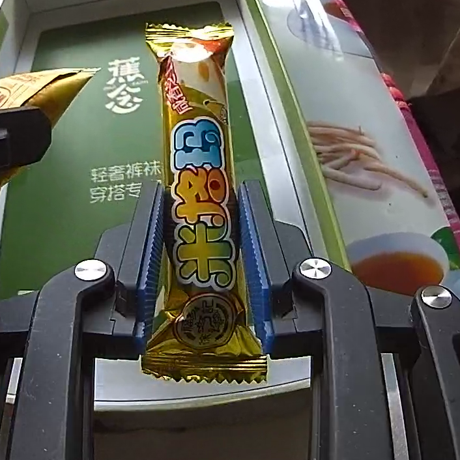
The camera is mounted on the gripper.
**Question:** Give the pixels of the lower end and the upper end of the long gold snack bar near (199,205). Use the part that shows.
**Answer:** (206,385) and (192,23)

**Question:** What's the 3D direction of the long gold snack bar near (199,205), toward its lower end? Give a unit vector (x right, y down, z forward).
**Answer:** [0.07, 0.97, -0.24]

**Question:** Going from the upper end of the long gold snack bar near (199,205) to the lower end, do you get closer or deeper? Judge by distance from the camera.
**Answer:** Closer

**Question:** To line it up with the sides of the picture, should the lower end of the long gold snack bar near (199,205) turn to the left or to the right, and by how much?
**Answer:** Turn it to the left by 2°

